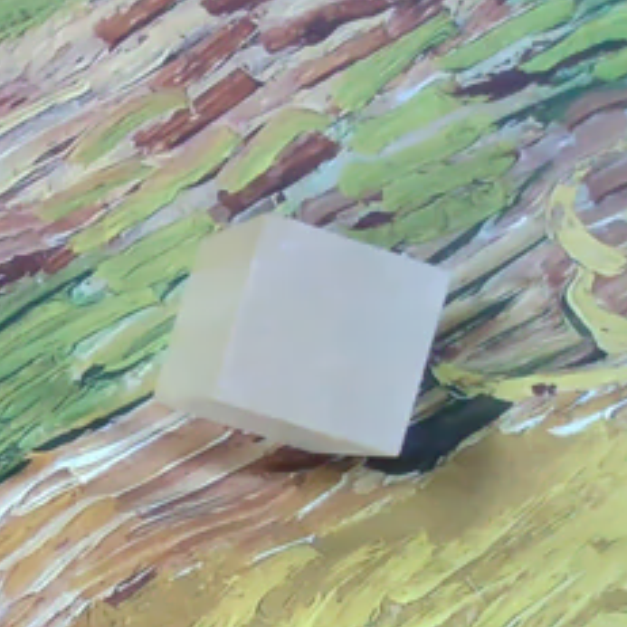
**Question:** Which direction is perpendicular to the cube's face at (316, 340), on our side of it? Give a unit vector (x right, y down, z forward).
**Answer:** (0.41, -0.08, -0.91)

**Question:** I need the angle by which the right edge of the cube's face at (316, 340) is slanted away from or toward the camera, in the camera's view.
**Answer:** 24° away

